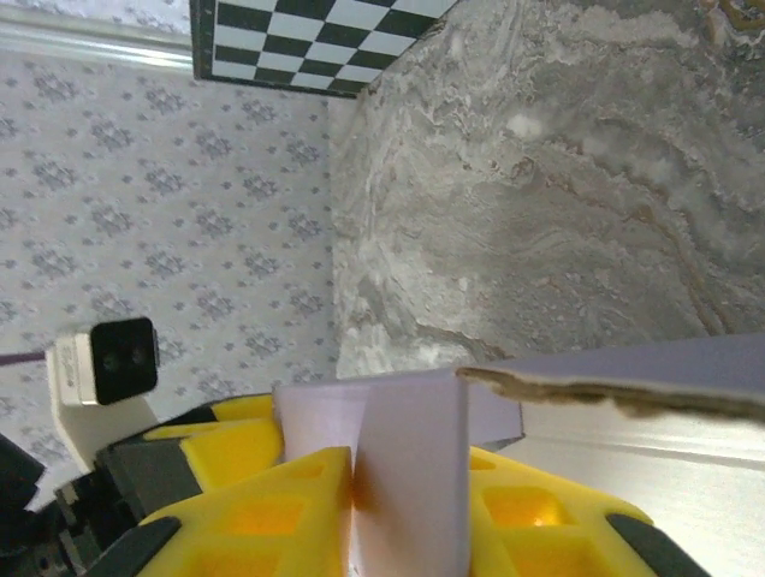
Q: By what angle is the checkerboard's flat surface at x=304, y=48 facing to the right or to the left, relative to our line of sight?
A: Left by 3°.
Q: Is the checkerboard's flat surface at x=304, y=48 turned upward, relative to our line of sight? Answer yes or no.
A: No.
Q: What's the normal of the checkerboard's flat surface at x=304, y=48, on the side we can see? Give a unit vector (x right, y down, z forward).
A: x=0.00, y=1.00, z=0.10
